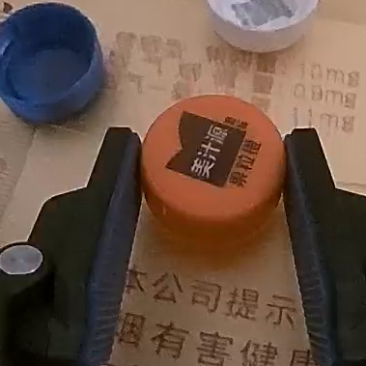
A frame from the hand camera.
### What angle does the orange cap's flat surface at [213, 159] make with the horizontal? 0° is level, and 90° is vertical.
3°.

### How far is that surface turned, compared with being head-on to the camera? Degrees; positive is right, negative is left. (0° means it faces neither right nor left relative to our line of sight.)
0

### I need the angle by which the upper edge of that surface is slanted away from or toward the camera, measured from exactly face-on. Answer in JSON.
{"direction": "away", "degrees": 26}

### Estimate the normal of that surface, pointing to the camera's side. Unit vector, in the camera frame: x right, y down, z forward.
[-0.04, -0.41, -0.91]

